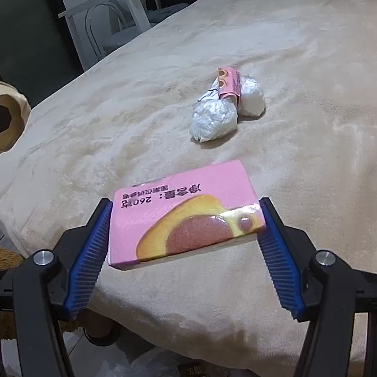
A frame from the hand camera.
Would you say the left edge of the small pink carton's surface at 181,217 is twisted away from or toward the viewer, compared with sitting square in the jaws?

away

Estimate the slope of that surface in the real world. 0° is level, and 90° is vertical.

8 deg

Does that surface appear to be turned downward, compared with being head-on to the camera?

nope

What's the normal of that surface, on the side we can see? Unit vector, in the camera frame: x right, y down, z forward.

x=-0.17, y=-0.61, z=-0.77

